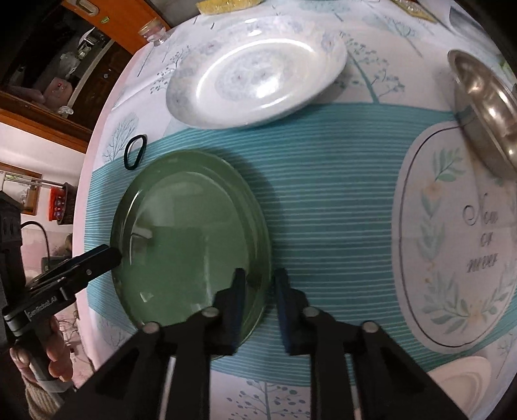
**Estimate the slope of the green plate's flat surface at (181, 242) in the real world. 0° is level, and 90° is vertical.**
2 degrees

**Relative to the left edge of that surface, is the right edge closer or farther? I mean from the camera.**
closer

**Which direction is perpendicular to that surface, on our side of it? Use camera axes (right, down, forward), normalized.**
x=-0.29, y=-0.14, z=-0.95

